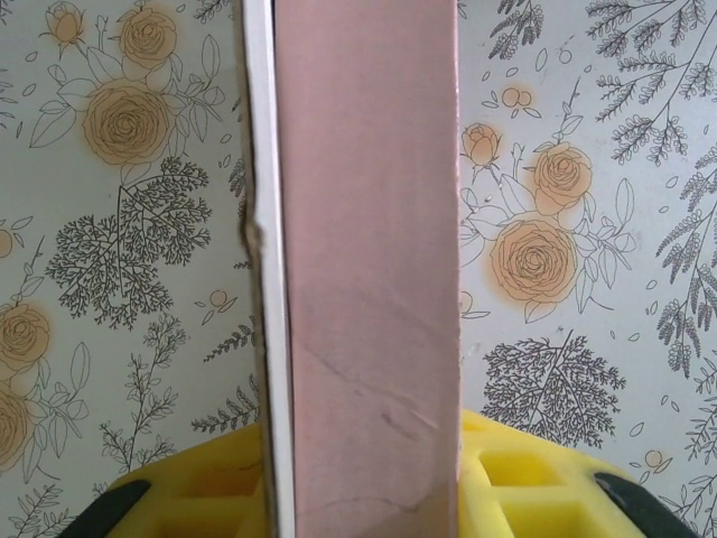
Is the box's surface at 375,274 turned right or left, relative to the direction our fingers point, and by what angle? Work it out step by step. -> Normal (right, down, forward): x=0.07, y=0.03, z=-1.00
Fingers: x=0.01, y=-0.43, z=0.90
Result: 6 degrees right
